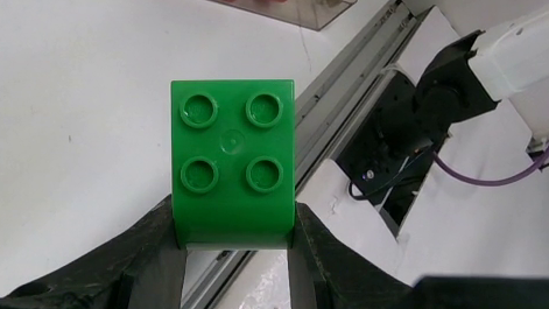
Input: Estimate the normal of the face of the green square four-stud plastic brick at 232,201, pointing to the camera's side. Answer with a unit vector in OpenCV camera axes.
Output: (-0.04, 0.05, -1.00)
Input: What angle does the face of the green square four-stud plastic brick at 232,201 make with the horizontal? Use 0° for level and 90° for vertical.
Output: 44 deg
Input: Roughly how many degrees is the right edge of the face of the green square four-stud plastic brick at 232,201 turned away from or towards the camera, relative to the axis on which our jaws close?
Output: 5 deg towards the camera
